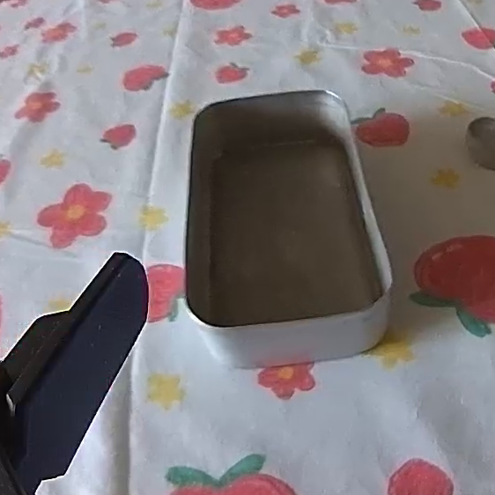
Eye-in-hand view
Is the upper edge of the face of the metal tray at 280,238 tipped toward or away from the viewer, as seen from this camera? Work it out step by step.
Normal (right, down, forward): x=-0.15, y=-0.60, z=-0.79
Result: away from the viewer
